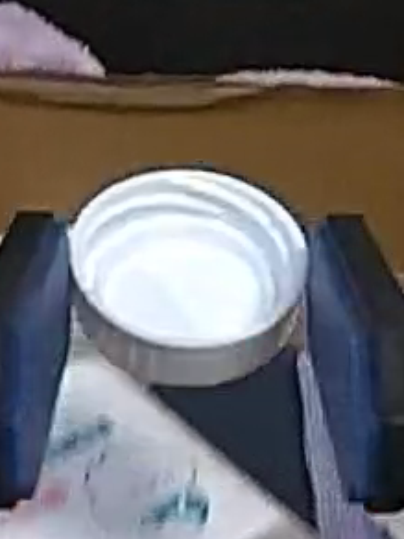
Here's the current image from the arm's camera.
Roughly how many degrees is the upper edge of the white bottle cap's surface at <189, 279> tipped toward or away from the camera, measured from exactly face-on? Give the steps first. Normal (right, down, forward): x=0.00, y=-0.57, z=-0.82
Result: 34° away from the camera
